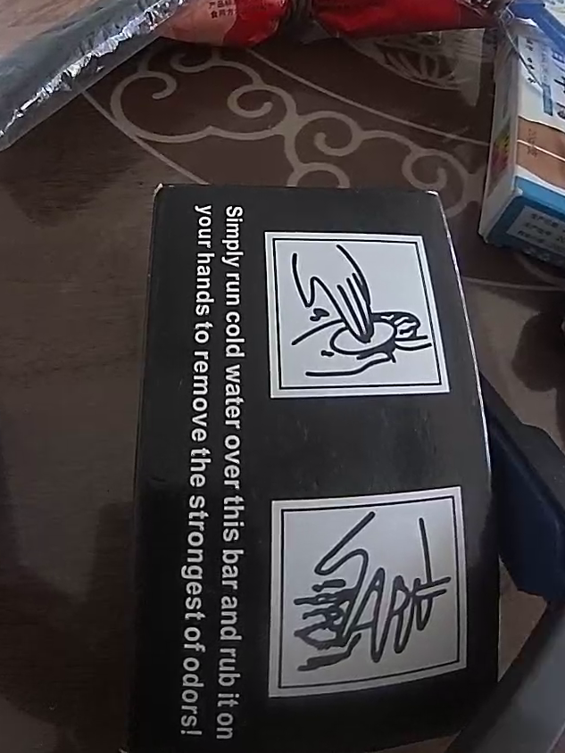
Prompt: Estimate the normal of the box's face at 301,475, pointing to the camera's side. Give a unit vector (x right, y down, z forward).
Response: x=0.12, y=-0.32, z=-0.94

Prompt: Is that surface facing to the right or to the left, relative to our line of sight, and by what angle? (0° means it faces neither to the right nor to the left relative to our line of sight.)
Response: To the right by 9°

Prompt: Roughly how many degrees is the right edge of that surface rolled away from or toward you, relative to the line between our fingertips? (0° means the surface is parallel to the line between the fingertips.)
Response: Toward me by 2°

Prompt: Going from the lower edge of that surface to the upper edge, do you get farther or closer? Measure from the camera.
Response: Farther

